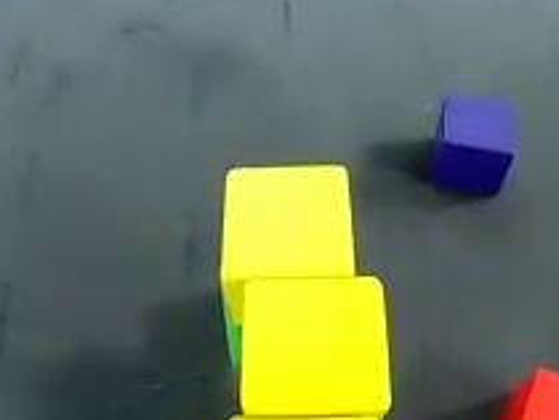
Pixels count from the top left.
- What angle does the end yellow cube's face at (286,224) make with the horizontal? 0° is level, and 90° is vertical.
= 1 degree
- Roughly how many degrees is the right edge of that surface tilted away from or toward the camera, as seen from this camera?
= toward the camera by 1 degree
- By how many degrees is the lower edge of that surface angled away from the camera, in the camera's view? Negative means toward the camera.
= -31
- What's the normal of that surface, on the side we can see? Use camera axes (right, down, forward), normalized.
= [-0.03, -0.54, -0.84]
